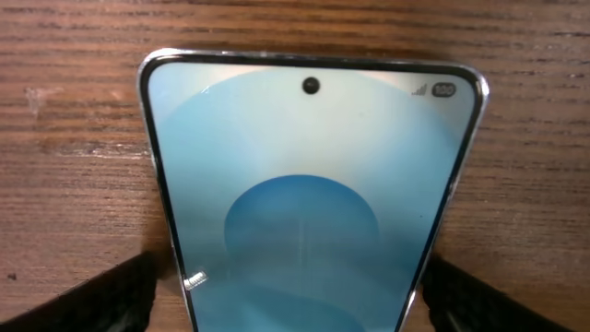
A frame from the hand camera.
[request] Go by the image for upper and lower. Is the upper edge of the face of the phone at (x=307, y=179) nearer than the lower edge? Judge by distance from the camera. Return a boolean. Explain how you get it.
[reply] Normal (right, down, forward): [0.01, 0.45, -0.89]
Result: True
